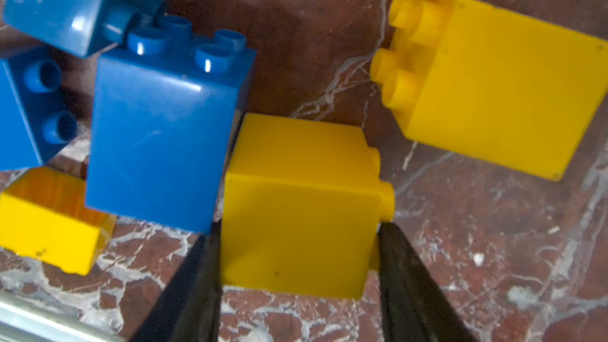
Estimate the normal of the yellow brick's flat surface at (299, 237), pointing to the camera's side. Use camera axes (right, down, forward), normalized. (0.01, 0.52, -0.85)
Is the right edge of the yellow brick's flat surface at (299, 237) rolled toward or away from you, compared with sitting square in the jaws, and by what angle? toward me by 1 deg
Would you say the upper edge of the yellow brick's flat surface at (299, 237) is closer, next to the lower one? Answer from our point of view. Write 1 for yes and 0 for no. 1
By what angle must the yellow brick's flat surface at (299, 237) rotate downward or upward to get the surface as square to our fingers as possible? turn it downward by 15 deg
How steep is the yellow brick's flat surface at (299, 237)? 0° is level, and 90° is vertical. 3 deg
